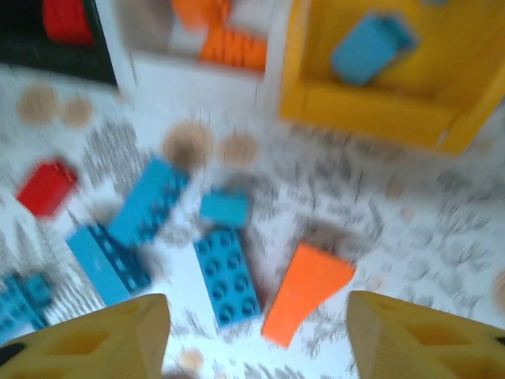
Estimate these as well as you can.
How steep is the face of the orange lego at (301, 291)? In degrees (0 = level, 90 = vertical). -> 1 degree.
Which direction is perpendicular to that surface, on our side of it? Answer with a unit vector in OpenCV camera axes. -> (-0.14, -0.12, -0.98)
